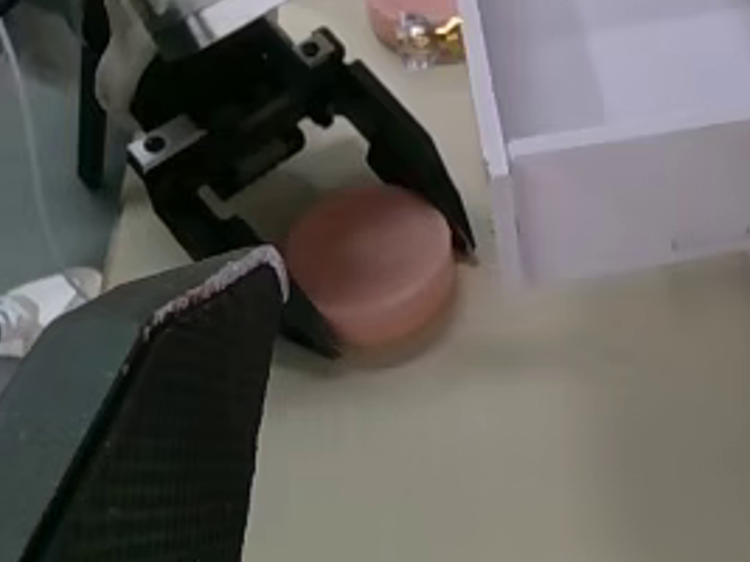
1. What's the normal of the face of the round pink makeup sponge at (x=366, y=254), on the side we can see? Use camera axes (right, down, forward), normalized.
[-0.13, -0.57, -0.81]
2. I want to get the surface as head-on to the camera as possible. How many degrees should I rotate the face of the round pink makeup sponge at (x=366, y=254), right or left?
Turn it right by 10°.
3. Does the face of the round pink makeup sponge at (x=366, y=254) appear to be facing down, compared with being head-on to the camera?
No.
